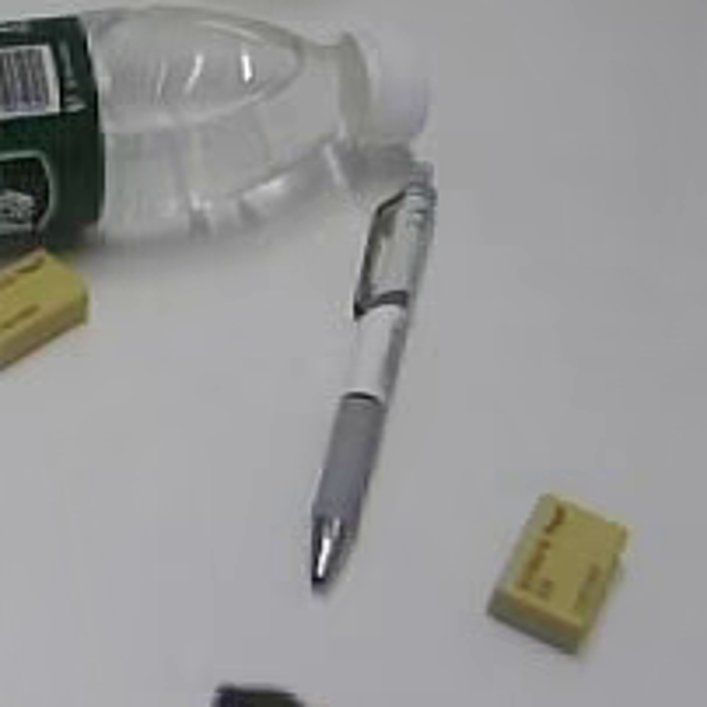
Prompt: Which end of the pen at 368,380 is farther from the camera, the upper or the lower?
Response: The upper end

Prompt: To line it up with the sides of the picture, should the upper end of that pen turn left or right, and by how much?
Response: Turn it 12 deg left

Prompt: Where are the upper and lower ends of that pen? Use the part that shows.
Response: 414,170 and 323,588

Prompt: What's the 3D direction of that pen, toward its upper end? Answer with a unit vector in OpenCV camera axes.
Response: [0.16, -0.74, 0.66]

